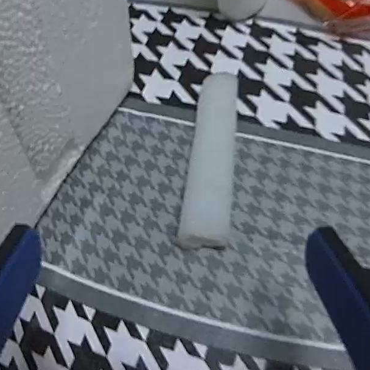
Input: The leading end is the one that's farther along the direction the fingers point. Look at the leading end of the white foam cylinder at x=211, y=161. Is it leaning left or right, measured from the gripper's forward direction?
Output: Right
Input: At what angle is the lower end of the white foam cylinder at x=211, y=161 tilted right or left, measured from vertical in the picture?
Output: 5 degrees left
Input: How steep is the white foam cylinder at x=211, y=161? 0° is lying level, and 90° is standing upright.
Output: 0 degrees
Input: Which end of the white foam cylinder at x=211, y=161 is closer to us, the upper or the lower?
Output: Lower
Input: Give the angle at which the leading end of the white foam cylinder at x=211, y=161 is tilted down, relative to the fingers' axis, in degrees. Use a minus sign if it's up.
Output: -32
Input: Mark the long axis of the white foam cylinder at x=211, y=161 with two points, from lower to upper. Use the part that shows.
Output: x=202, y=250 and x=218, y=72
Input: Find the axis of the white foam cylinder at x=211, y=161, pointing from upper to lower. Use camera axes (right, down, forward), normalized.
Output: x=-0.12, y=0.82, z=-0.56
